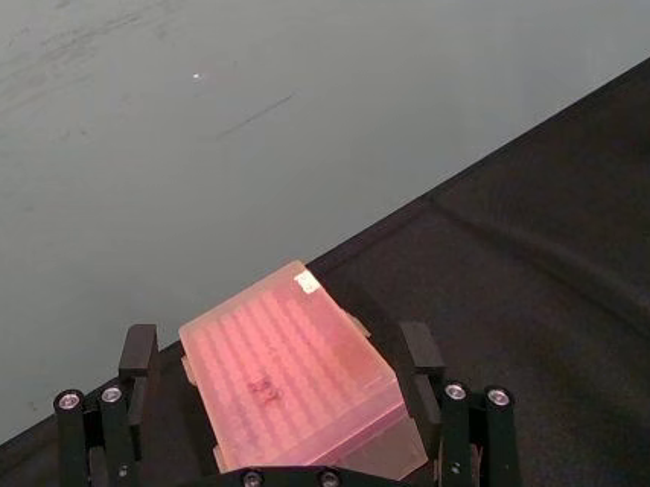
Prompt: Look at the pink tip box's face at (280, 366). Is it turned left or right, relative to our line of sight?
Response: Left

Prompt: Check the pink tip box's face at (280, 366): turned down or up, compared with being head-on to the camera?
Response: Up

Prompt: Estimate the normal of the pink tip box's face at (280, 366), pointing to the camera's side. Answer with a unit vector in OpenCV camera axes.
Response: [-0.29, -0.77, -0.57]

